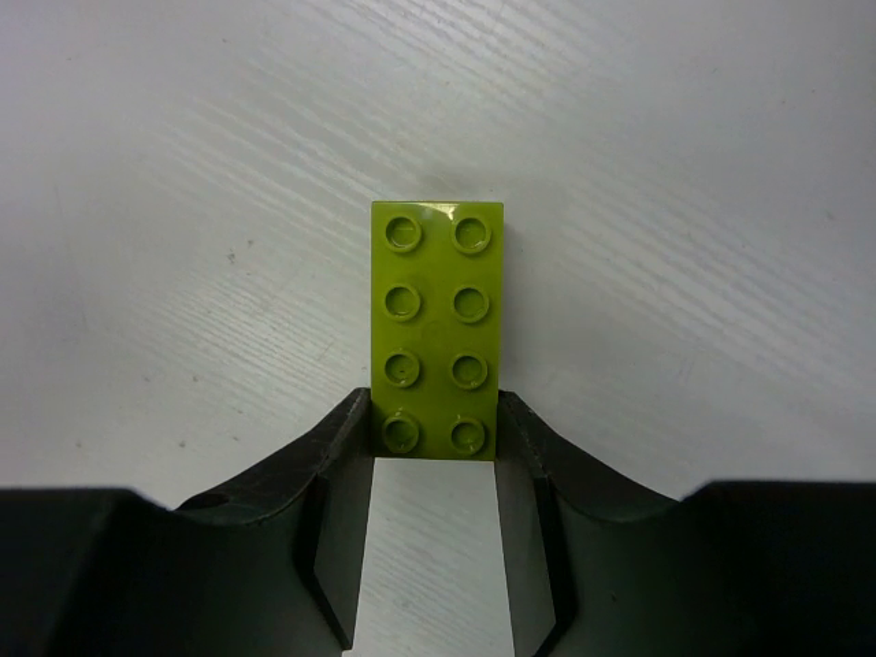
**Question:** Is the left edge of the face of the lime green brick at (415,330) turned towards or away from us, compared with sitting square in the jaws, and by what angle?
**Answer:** 4° away

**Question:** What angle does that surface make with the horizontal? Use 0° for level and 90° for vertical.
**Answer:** 8°

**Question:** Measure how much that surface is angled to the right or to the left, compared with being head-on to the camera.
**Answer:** 7° left

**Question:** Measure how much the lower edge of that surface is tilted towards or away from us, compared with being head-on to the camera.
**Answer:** 6° away

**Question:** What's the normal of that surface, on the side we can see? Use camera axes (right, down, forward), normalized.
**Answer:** [-0.09, 0.10, -0.99]

